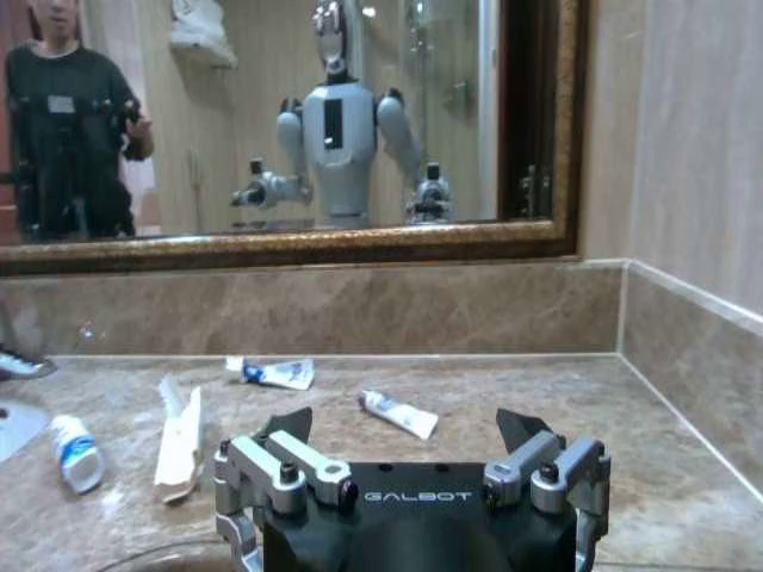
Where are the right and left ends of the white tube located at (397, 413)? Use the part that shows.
(436, 430) and (359, 396)

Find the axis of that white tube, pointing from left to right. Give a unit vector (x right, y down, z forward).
(0.86, 0.18, -0.47)

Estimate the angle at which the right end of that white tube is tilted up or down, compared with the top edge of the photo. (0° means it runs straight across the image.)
24° down

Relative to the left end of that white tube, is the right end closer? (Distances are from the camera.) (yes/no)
Yes

